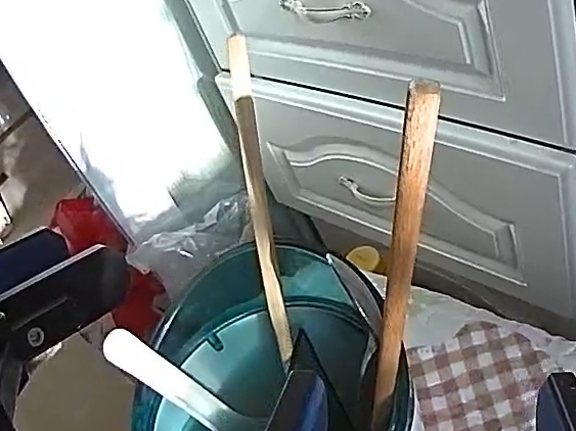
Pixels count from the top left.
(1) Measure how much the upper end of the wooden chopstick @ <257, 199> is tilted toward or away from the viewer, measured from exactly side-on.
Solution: Toward by 17°
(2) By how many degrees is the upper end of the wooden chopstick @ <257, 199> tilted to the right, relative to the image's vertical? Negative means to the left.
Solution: -9
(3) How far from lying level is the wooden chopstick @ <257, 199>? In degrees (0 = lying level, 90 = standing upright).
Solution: 62°
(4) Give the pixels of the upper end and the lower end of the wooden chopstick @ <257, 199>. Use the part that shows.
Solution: <235, 33> and <286, 364>
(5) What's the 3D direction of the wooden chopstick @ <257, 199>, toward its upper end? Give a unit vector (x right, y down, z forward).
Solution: x=-0.14, y=-0.94, z=-0.30
